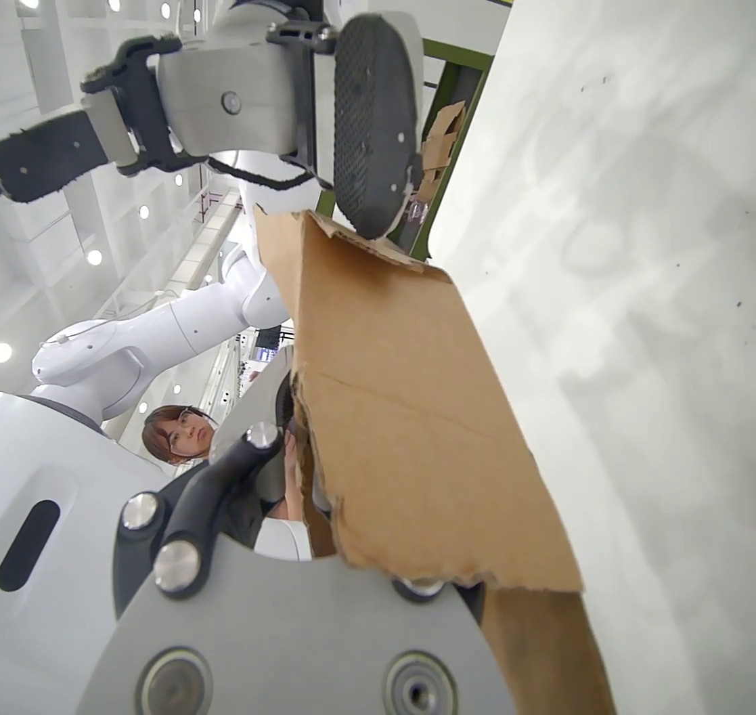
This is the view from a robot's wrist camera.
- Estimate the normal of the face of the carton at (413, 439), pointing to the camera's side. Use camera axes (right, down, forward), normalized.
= (0.41, -0.57, -0.72)
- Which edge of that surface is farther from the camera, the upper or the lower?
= the upper edge
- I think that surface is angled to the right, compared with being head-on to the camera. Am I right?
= yes
